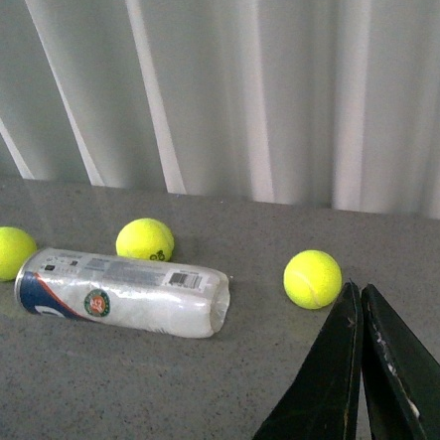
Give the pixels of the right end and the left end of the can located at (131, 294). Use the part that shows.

(227, 311) and (18, 275)

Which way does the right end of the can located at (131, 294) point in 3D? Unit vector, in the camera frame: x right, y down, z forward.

(0.95, 0.16, -0.27)

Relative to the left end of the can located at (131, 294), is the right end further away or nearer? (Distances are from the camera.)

nearer

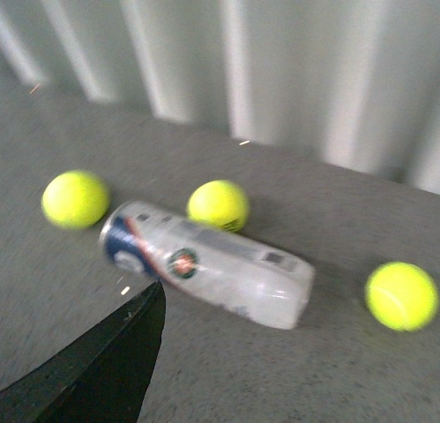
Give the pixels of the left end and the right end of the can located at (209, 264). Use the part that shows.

(105, 221) and (306, 304)

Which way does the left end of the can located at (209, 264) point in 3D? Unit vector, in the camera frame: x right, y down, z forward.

(-0.86, -0.31, 0.41)

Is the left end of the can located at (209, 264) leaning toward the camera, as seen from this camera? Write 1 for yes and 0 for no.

0

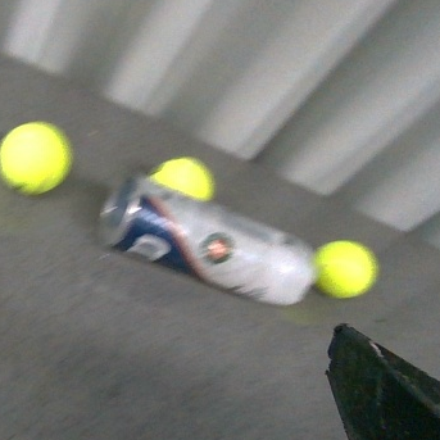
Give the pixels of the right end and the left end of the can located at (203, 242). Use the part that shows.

(312, 283) and (104, 204)

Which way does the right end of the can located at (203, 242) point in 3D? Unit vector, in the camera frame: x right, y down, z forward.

(0.81, 0.34, 0.49)

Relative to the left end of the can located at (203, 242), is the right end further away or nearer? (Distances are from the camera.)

further away

